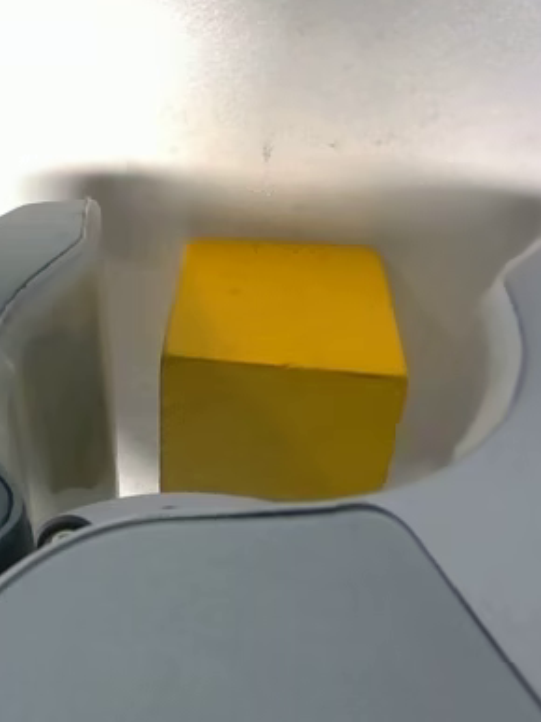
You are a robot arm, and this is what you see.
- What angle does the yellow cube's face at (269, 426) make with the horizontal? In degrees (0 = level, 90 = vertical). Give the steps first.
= Normal (right, down, forward): x=0.00, y=0.52, z=-0.85
Up: x=-0.01, y=0.63, z=-0.78
Result: 8°
